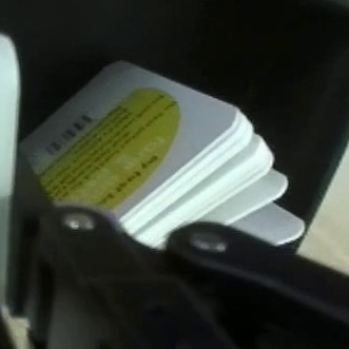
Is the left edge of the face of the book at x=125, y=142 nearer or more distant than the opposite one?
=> more distant
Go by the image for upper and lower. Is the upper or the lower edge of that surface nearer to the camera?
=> lower
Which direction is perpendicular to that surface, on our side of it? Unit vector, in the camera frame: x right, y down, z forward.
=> x=-0.53, y=-0.67, z=-0.52
